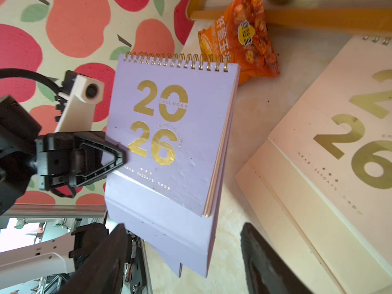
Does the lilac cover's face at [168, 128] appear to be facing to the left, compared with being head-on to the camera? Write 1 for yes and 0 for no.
1

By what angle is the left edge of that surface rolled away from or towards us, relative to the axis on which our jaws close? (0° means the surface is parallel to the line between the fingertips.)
26° away

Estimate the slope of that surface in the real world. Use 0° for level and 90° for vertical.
34°

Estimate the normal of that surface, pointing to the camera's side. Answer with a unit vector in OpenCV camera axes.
[-0.36, 0.07, -0.93]

